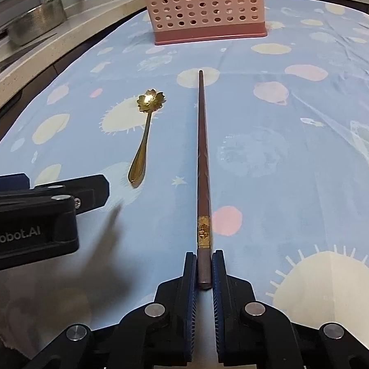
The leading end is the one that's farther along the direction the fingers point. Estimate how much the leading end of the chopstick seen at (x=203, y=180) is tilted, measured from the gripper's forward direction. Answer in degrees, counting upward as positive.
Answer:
38
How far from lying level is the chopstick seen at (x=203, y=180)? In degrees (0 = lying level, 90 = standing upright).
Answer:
1°
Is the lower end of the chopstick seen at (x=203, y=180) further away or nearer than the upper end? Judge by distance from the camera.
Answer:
nearer
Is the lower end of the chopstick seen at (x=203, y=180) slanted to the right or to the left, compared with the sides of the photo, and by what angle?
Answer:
to the right by 1°
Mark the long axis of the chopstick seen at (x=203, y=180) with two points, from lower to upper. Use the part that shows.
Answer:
(x=205, y=290) and (x=201, y=70)
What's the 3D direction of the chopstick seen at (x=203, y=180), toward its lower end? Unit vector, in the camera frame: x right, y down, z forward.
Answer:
[-0.03, 0.77, -0.64]
